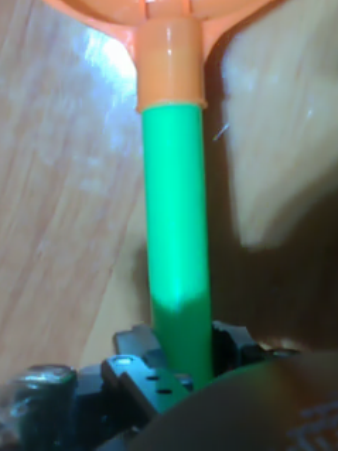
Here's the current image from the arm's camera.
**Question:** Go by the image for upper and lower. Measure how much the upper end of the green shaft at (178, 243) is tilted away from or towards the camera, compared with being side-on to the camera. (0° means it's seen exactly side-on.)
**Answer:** away by 3 degrees

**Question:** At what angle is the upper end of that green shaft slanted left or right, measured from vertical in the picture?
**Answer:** left by 3 degrees

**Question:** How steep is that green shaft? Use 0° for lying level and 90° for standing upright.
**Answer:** 18 degrees

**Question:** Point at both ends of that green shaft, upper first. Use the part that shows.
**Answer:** (172, 104) and (184, 386)

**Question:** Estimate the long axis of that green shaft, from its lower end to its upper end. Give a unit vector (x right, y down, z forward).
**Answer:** x=-0.04, y=-1.00, z=0.08

